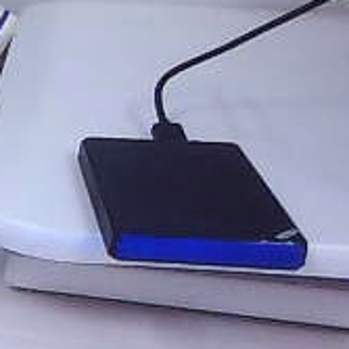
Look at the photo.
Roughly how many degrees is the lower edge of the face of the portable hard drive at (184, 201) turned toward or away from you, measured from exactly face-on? 66° toward
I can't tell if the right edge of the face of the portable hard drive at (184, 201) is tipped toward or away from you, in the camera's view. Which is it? away
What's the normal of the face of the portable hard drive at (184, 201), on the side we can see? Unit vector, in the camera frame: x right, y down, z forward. [0.13, -0.92, -0.38]
